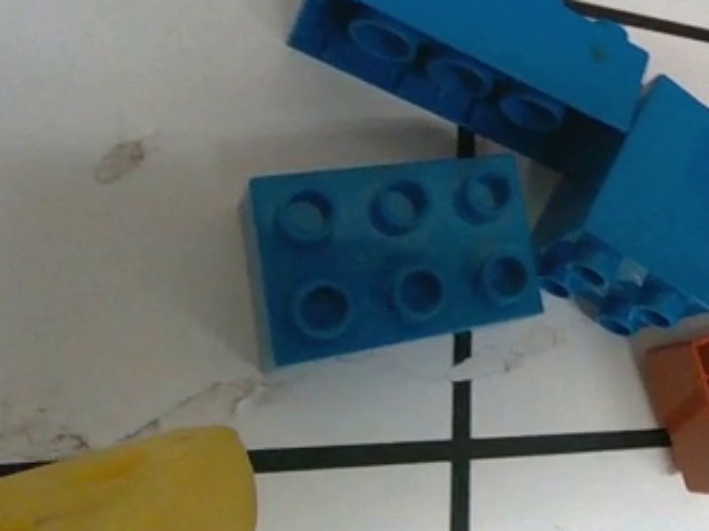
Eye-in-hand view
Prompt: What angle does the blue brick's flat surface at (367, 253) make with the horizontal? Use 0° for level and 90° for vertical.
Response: 1 deg

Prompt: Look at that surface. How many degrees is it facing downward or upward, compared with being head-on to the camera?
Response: 12 deg up

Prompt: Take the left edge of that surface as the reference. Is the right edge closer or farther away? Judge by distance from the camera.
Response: farther away

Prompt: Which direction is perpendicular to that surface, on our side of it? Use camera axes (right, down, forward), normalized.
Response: [0.19, -0.19, -0.96]

